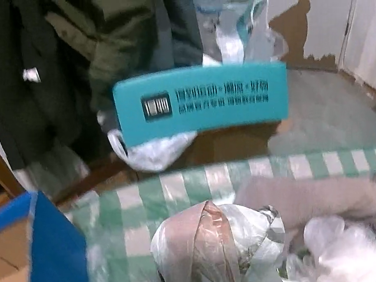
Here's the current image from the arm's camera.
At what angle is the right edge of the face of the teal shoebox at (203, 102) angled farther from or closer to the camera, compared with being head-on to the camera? 15° farther
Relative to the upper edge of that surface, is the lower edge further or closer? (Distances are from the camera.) further
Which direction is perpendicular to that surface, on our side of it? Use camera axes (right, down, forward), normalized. (0.20, 0.28, -0.94)
